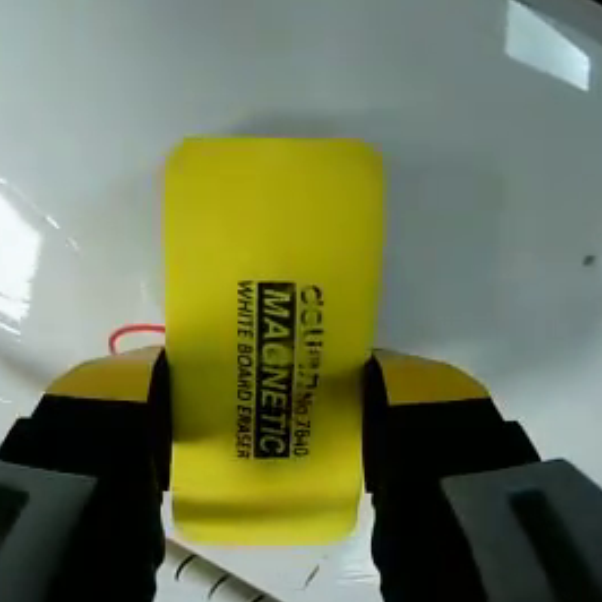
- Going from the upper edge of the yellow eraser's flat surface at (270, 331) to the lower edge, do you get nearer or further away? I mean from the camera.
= Further away
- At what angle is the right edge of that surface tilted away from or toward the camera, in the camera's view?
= Away by 4 degrees
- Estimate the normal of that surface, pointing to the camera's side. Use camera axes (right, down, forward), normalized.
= (0.13, 0.20, -0.97)
